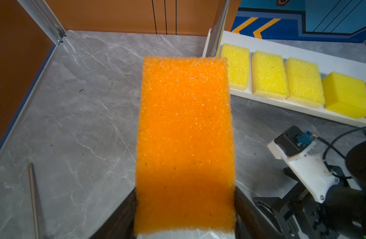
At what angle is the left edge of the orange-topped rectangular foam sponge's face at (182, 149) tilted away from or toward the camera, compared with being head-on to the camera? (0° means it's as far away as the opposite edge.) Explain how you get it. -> Normal (right, down, forward): x=0.02, y=-0.23, z=-0.97
Result: 1 degree toward
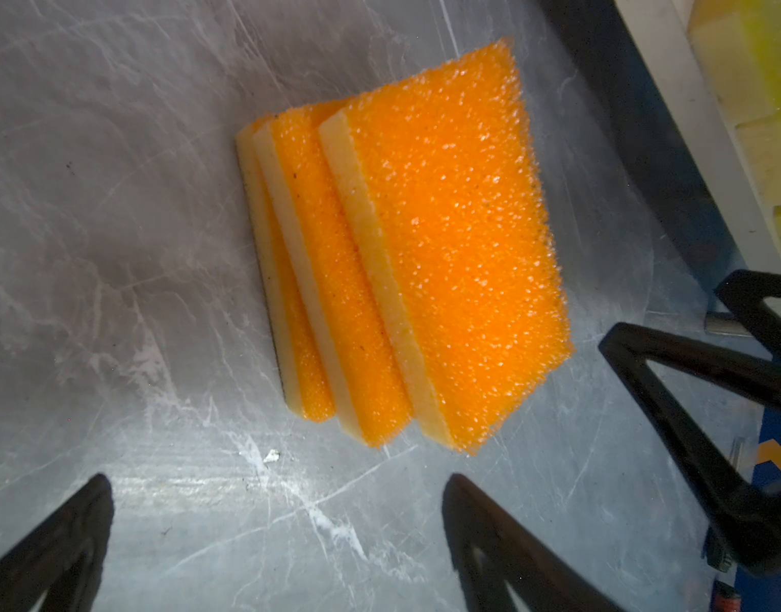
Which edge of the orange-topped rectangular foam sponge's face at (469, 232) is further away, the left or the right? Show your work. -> Normal (right, down, forward): x=0.64, y=0.08, z=-0.77
Result: Right
